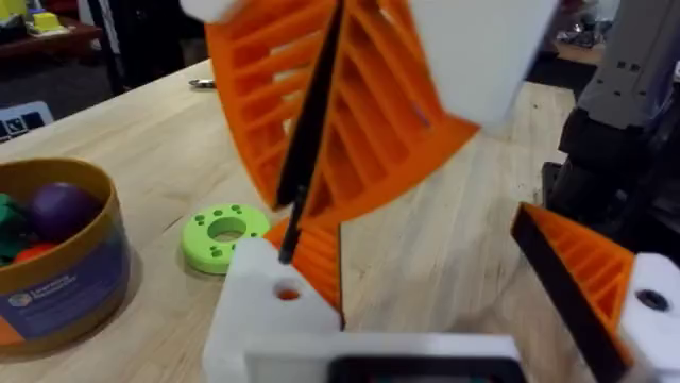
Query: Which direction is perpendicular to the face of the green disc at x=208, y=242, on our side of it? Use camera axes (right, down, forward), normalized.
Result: (0.05, -0.81, -0.59)
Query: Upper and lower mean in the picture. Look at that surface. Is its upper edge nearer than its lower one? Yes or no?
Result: no
